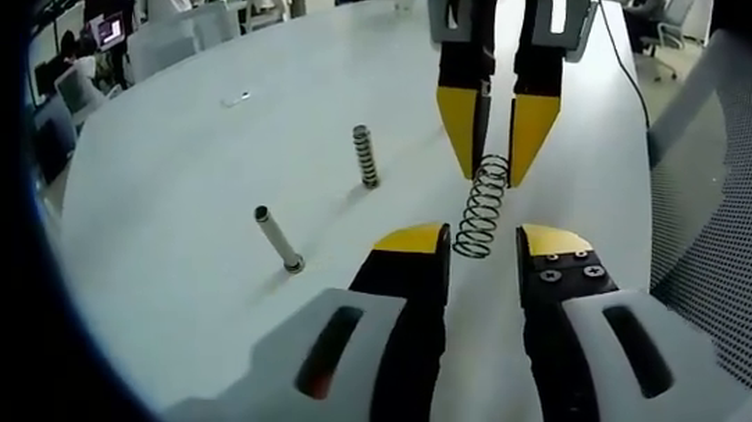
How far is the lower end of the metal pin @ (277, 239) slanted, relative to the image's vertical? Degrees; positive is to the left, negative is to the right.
-34

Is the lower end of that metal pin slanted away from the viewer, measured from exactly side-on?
yes

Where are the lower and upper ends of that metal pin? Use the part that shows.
(300, 270) and (257, 207)

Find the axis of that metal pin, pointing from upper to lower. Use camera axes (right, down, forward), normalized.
[0.20, 0.67, 0.71]

